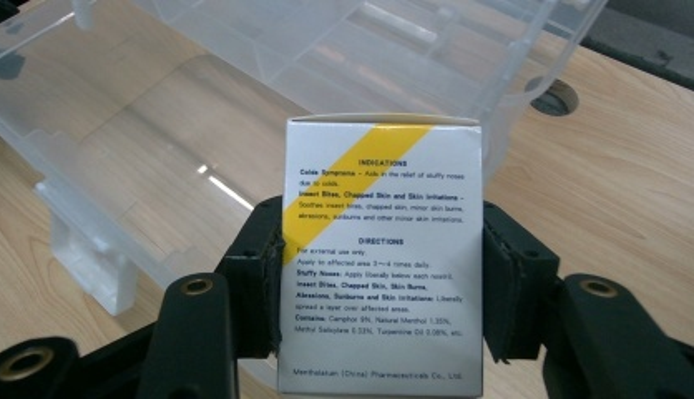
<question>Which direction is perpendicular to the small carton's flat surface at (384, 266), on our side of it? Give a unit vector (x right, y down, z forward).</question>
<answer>(-0.01, -0.11, -0.99)</answer>
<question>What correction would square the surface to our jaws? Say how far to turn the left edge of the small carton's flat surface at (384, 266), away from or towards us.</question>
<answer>turn it 2° towards us</answer>
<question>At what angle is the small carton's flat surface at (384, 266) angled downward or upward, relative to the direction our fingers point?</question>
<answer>23° up</answer>
